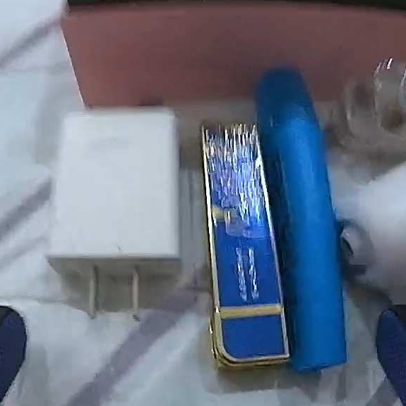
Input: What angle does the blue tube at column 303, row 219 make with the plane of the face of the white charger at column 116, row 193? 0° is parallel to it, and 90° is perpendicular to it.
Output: 2°
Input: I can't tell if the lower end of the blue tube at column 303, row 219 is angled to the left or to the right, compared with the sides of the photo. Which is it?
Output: to the right
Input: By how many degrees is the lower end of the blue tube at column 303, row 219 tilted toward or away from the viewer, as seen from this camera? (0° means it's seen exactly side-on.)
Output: toward the viewer by 27°
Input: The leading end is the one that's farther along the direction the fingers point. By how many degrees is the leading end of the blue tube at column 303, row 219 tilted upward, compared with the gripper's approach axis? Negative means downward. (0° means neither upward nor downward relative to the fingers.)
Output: 45
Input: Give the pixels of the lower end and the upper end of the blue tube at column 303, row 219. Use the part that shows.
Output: column 320, row 370 and column 277, row 69
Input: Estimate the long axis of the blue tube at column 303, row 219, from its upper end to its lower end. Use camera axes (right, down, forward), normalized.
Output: x=0.03, y=0.89, z=-0.46
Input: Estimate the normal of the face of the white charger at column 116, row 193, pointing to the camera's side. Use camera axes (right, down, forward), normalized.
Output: x=0.04, y=-0.43, z=-0.90
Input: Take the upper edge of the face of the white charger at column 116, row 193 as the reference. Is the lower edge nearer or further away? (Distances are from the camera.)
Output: nearer
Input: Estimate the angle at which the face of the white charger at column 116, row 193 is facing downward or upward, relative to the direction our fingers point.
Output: upward by 43°
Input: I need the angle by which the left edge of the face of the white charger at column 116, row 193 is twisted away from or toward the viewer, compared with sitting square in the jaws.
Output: toward the viewer by 1°
